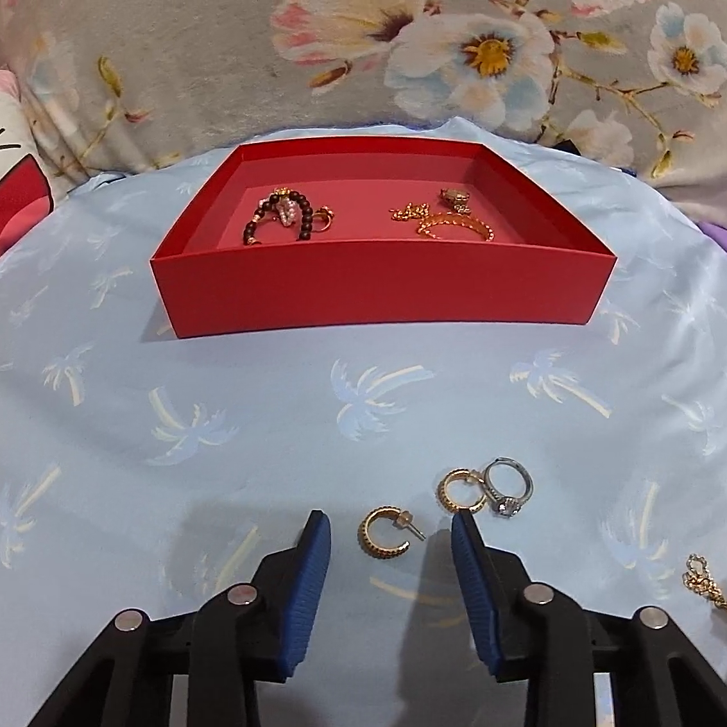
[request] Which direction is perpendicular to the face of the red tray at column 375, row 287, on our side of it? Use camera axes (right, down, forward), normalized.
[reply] x=0.09, y=0.69, z=-0.72
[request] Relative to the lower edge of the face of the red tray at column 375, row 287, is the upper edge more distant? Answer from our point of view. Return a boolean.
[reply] false
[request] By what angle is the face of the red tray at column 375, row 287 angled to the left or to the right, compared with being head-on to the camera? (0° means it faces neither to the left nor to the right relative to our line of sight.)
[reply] 7° right
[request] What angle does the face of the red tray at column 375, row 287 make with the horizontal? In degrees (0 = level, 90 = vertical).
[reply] 90°
